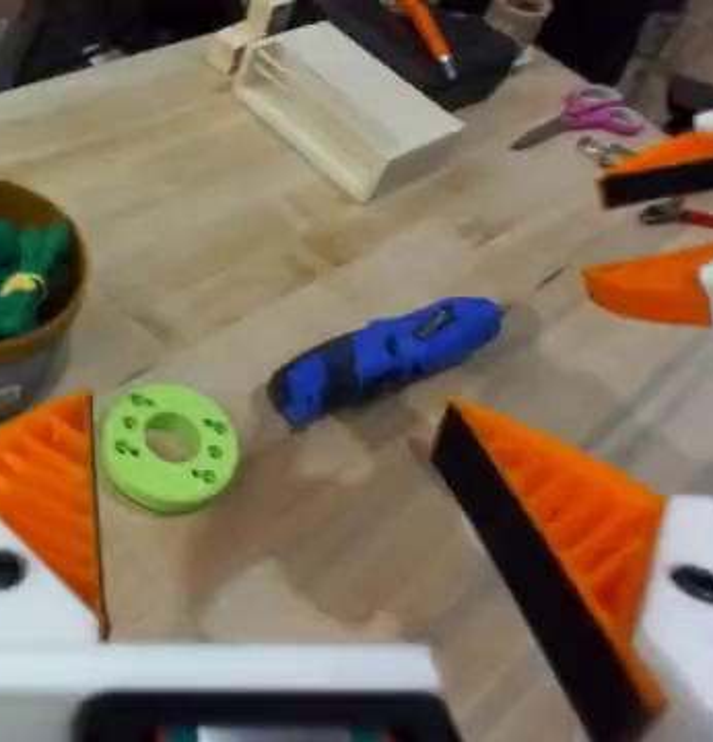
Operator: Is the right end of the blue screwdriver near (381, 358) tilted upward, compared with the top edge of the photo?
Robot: yes
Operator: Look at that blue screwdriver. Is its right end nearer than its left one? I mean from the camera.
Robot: no
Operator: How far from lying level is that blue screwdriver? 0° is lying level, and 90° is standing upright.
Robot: 2°
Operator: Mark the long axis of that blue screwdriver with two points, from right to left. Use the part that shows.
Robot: (504, 310) and (270, 401)
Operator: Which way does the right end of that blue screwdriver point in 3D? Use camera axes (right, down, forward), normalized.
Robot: x=0.73, y=-0.30, z=0.61
